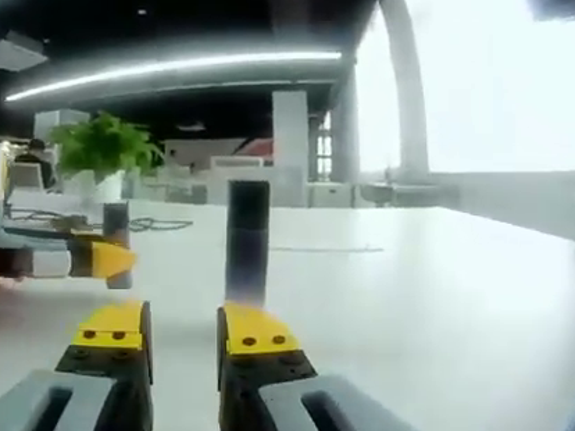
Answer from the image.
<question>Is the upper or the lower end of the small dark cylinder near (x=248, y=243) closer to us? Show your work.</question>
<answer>Ends: upper (x=250, y=181); lower (x=243, y=304)
Axis, lower to upper (right, down, forward): x=0.04, y=-1.00, z=-0.09
Result: upper</answer>
